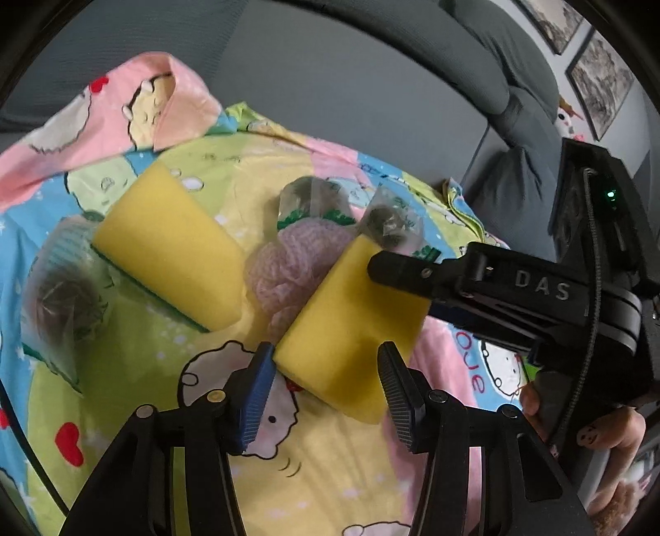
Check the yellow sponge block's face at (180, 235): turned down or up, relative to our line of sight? Up.
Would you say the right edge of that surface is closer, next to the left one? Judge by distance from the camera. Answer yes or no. No.
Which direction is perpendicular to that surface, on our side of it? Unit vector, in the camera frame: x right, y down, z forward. x=0.90, y=-0.37, z=-0.22
